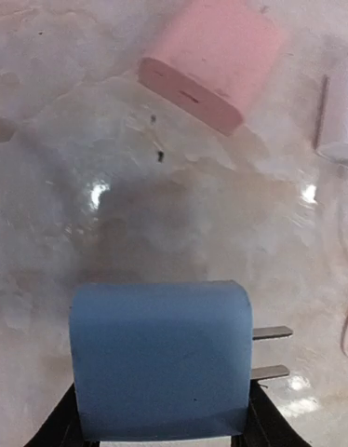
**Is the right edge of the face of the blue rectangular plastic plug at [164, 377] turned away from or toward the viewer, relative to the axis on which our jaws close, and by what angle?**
Away by 2°

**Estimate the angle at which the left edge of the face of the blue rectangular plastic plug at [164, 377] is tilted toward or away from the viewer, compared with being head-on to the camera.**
Toward by 3°

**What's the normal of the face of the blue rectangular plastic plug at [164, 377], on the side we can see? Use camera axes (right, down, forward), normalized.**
x=0.07, y=0.00, z=-1.00

